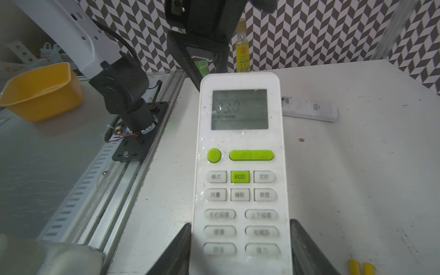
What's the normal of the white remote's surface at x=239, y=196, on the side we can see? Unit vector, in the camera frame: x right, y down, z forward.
x=-0.12, y=-0.30, z=-0.94
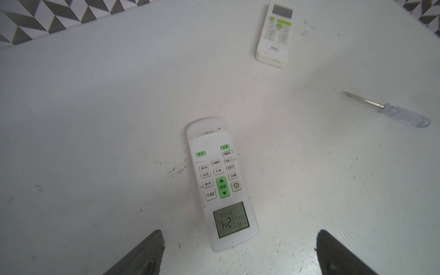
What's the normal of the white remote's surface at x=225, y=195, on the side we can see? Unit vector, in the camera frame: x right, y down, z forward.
x=0.00, y=-0.41, z=-0.91
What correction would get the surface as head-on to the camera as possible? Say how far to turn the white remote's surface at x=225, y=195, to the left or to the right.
Turn it 2° left
